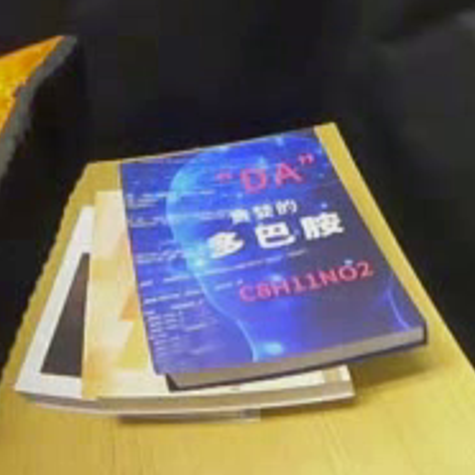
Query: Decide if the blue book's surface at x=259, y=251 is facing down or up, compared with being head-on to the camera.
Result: up
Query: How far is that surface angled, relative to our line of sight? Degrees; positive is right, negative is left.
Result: -16
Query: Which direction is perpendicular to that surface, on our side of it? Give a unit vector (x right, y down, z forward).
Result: (-0.23, -0.63, -0.74)
